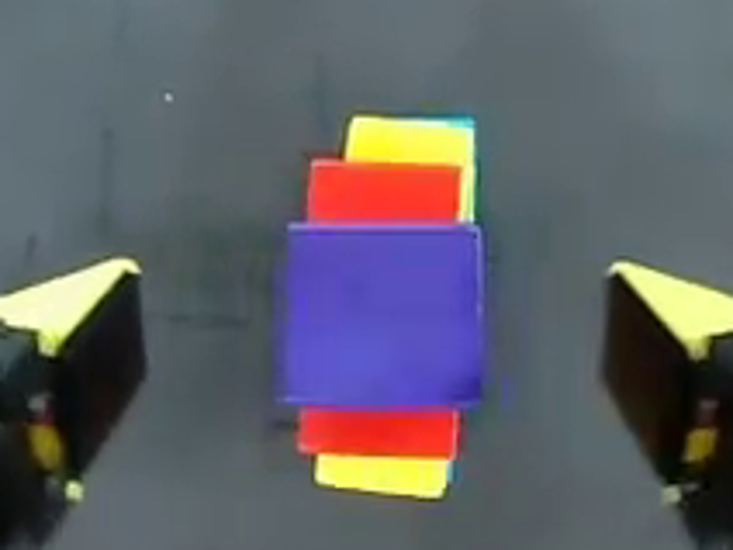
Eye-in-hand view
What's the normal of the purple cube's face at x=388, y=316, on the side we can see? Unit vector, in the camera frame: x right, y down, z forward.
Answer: x=-0.09, y=0.03, z=-1.00
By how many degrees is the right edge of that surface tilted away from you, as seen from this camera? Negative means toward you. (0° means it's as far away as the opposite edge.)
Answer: -3
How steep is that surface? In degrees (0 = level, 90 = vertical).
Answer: 3 degrees
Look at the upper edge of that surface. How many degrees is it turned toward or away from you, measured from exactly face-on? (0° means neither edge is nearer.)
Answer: 5 degrees toward
